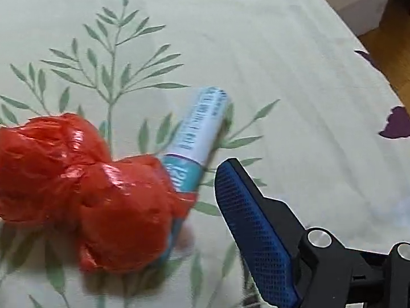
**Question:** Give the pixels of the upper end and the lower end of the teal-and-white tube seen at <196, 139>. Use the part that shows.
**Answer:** <218, 88> and <173, 189>

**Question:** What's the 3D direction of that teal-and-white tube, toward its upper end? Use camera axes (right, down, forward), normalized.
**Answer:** [0.34, -0.79, 0.51]

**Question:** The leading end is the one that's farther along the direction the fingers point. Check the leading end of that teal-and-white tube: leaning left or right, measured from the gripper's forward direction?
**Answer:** right

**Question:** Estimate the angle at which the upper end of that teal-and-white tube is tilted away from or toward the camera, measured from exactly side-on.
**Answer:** away by 33 degrees

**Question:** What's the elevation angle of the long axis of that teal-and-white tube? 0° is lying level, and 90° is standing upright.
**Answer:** 4 degrees

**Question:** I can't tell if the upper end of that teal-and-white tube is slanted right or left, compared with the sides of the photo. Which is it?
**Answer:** right

